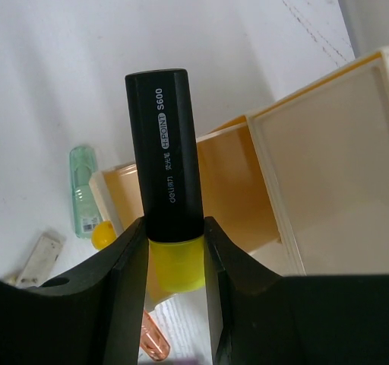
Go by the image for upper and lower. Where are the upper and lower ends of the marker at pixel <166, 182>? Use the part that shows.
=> <149, 71> and <184, 291>
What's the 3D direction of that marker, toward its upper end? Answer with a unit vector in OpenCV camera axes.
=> [-0.11, -0.93, -0.36]
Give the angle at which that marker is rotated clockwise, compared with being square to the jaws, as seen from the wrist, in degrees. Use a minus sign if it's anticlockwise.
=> -7
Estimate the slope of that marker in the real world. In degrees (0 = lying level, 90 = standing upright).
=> 21°.
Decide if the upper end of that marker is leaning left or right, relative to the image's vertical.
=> Left.
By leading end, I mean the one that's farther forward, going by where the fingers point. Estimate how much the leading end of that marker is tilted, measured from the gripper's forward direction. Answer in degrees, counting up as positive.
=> 62
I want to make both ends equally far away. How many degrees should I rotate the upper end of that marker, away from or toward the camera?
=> Turn it 23° away from the camera.
